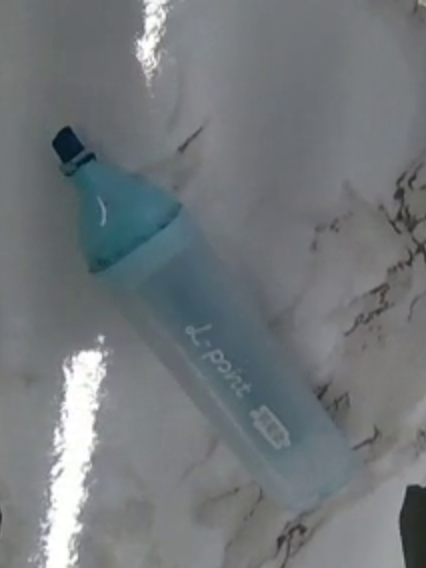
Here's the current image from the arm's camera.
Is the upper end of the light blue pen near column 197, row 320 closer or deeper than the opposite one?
closer

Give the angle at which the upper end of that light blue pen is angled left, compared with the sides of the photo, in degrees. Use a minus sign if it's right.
36

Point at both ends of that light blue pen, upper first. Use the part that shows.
column 59, row 133 and column 328, row 497

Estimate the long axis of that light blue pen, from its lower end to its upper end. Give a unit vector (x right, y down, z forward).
x=-0.55, y=-0.77, z=-0.33

